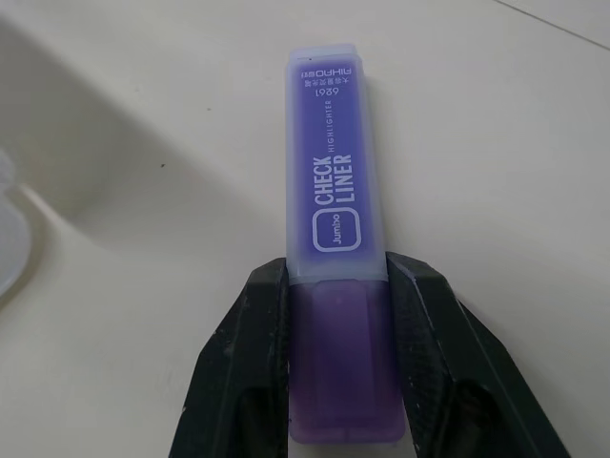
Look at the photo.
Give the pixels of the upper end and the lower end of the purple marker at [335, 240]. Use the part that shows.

[324, 46] and [346, 441]

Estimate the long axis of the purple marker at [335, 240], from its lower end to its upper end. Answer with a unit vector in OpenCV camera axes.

x=-0.02, y=-0.92, z=0.39

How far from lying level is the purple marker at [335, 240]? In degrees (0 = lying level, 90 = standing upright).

0°.

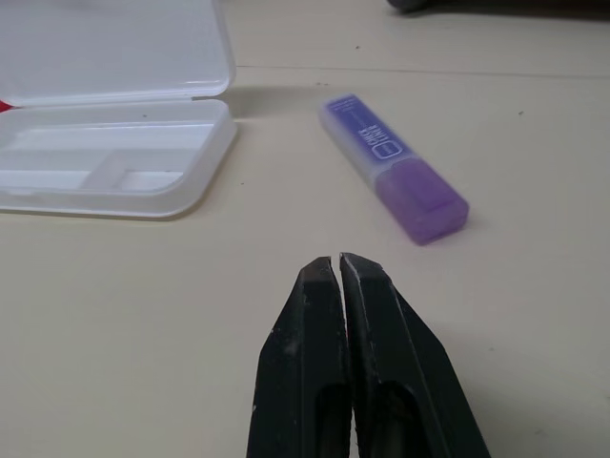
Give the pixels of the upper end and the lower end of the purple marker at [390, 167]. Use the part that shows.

[331, 97] and [448, 239]

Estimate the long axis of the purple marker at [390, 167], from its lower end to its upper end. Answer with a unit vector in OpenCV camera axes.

x=-0.32, y=-0.68, z=0.66

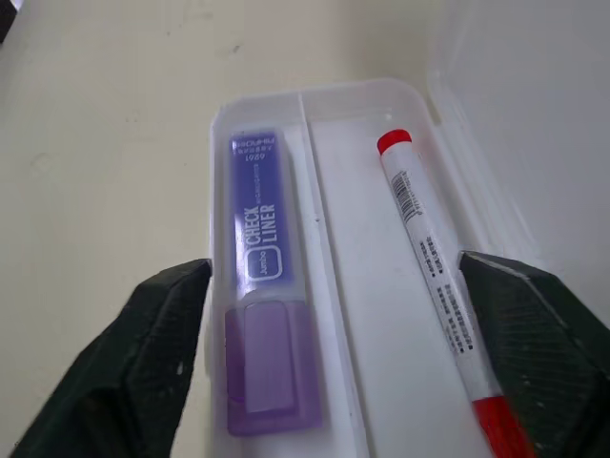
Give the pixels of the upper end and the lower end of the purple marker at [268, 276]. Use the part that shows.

[260, 132] and [277, 432]

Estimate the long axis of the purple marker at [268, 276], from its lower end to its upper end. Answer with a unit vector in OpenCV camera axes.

x=-0.10, y=-0.87, z=0.48

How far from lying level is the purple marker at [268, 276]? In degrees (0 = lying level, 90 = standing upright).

3°.

